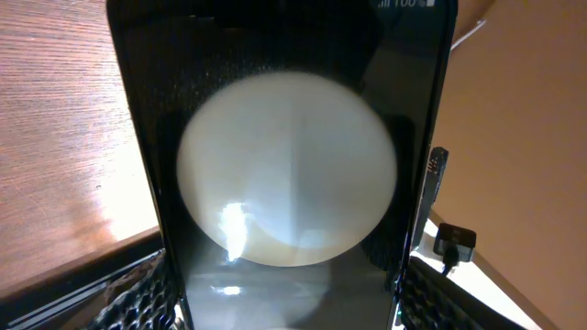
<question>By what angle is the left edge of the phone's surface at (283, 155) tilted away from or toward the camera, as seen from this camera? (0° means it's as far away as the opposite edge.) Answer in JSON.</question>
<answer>{"direction": "none", "degrees": 0}</answer>
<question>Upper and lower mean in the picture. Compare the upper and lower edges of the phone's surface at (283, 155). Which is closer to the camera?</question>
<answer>upper</answer>
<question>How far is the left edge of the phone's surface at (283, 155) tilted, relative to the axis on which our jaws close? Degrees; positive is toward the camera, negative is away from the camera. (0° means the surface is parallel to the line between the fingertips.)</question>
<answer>2</answer>
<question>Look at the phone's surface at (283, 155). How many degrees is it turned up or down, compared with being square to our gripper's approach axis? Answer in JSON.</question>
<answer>{"direction": "up", "degrees": 4}</answer>
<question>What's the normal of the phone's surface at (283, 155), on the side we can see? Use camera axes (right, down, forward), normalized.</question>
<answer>(0.03, 0.38, -0.92)</answer>
